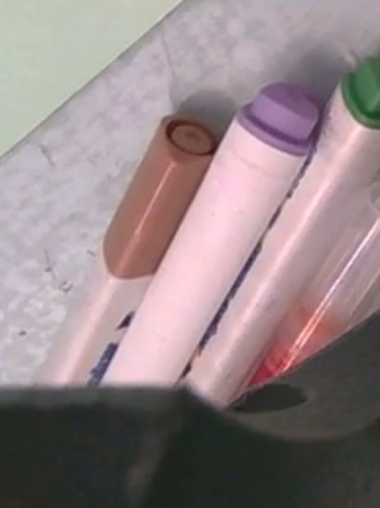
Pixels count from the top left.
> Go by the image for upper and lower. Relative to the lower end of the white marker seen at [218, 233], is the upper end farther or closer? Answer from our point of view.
Closer
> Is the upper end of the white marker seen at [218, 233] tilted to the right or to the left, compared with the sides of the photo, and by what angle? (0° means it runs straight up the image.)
29 deg right
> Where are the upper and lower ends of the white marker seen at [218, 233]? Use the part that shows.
[299, 89] and [129, 392]
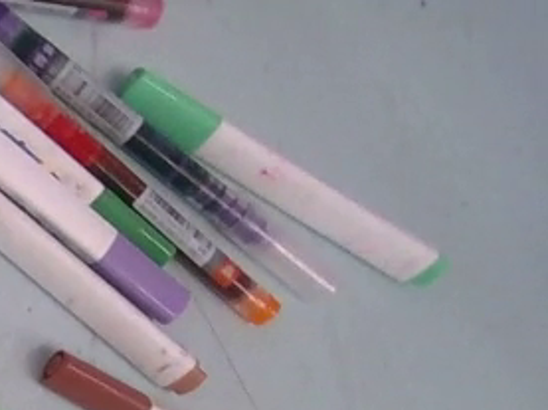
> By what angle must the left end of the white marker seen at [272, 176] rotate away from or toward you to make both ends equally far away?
Turn it 26 deg away from me
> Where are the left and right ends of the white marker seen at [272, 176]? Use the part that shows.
[125, 84] and [437, 277]
